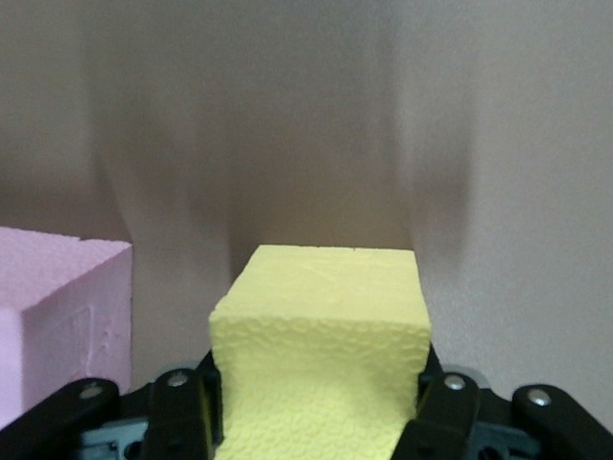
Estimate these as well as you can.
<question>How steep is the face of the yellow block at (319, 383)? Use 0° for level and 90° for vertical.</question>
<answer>1°</answer>
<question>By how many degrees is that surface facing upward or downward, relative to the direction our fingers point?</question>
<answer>down by 5°</answer>
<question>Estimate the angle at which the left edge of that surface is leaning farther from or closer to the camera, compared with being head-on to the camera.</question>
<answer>farther by 6°</answer>
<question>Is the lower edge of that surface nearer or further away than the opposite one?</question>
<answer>further away</answer>
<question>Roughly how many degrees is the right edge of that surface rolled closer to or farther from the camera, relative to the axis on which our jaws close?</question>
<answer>closer by 1°</answer>
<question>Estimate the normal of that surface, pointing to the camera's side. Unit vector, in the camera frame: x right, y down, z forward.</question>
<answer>x=-0.12, y=0.26, z=-0.96</answer>
